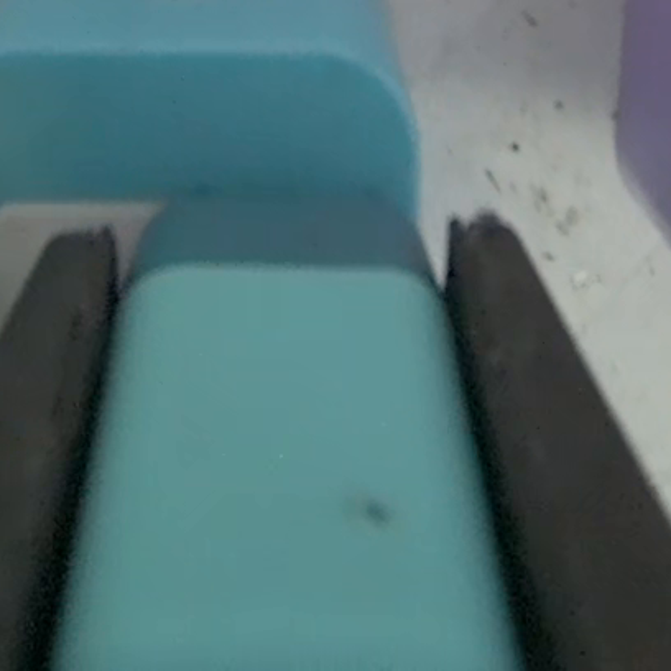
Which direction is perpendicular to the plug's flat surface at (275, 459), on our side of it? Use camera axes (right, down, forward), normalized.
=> (0.01, -0.82, -0.58)
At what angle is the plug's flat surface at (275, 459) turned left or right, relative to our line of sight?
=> 0 degrees
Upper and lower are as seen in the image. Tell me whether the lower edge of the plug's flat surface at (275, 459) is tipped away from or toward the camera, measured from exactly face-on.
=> toward
